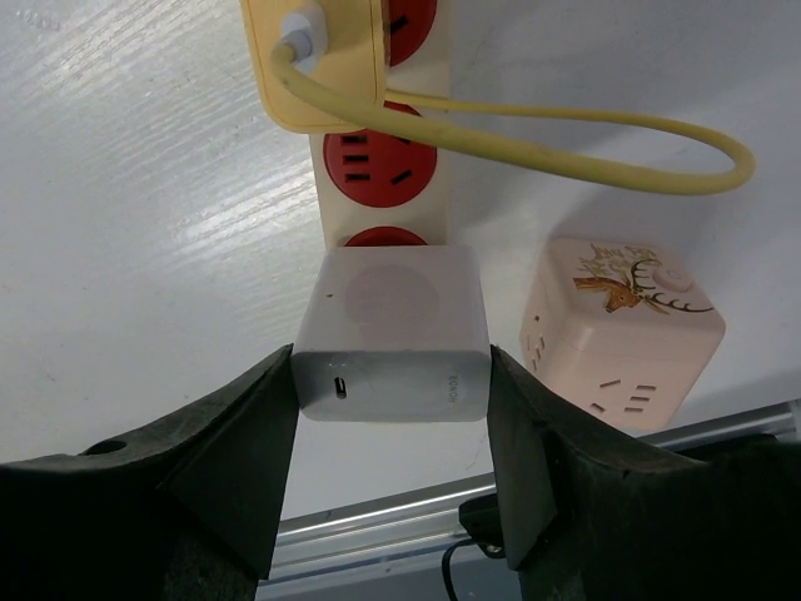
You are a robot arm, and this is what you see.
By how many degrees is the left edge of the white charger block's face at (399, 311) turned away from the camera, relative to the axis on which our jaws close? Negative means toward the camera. 2
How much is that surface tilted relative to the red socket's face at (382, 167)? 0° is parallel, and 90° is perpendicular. 88°
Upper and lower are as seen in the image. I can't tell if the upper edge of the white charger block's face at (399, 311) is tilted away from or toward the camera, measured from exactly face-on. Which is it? away
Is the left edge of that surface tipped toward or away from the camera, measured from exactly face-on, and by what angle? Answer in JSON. {"direction": "away", "degrees": 5}
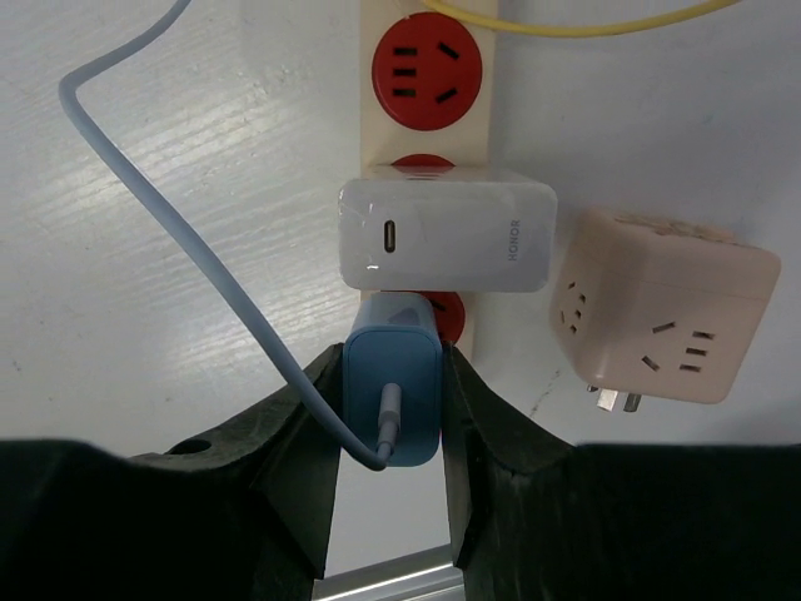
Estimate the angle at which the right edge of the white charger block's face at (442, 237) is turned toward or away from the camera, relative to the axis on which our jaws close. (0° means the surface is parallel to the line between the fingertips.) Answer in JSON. {"direction": "none", "degrees": 0}
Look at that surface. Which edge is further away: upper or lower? lower
